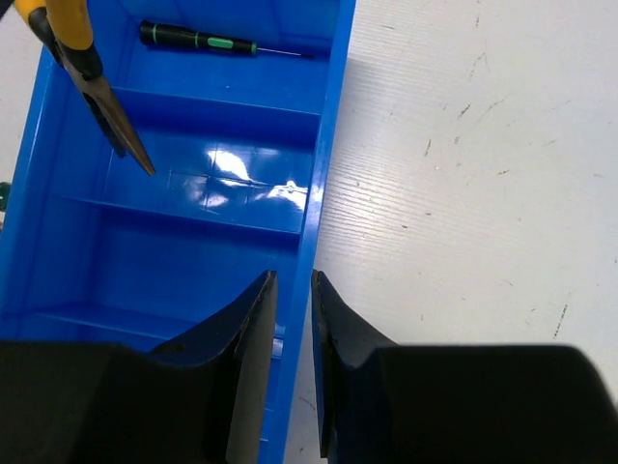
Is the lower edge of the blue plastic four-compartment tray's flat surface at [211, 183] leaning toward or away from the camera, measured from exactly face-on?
toward the camera

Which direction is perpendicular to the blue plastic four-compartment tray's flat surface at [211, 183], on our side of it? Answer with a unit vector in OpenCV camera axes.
[-0.05, -0.10, -0.99]

